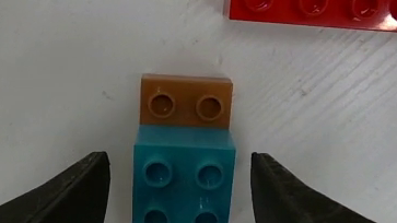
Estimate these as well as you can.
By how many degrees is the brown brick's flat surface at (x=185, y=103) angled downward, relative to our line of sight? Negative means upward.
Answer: 11
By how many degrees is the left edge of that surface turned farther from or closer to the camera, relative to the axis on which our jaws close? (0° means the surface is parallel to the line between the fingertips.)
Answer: closer by 1°
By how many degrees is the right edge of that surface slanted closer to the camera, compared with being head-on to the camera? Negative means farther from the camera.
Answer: 0
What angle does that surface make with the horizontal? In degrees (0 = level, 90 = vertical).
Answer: 4°
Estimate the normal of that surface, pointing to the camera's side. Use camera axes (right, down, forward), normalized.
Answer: (0.03, 0.21, -0.98)
